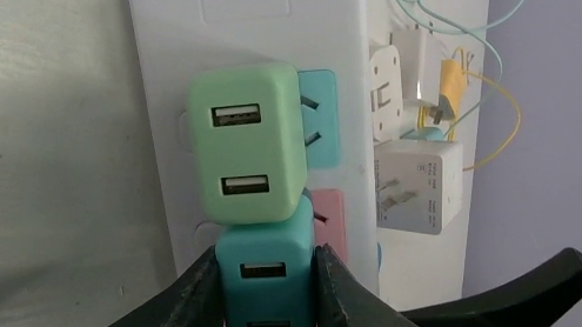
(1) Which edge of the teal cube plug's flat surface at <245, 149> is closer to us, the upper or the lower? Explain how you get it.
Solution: Normal (right, down, forward): [0.01, 0.23, -0.97]
Result: Upper.
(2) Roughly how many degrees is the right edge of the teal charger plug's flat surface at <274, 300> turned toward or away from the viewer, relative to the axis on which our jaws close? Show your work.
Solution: Normal (right, down, forward): [-0.03, 0.19, -0.98]
Line between the fingertips: [1.00, 0.01, 0.00]
Result: 2° toward.
